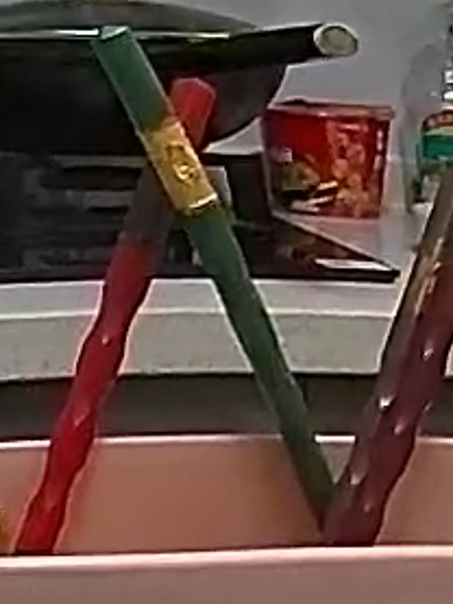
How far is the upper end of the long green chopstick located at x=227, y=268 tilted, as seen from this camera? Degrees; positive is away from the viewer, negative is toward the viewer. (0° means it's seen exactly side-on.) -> -17
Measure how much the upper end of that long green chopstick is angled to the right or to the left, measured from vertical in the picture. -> left by 25°
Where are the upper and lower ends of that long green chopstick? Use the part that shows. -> x=106, y=27 and x=332, y=518
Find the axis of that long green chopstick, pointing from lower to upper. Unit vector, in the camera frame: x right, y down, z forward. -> x=-0.36, y=-0.88, z=-0.30
